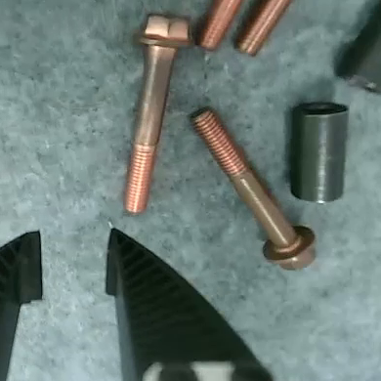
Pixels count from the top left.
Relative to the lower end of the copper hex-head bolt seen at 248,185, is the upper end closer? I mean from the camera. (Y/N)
Y
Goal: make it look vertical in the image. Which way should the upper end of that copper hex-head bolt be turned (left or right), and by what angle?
Turn it right by 34°.
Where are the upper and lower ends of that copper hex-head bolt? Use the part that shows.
198,110 and 303,267
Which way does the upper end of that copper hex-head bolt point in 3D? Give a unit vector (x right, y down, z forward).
(-0.52, -0.77, -0.38)
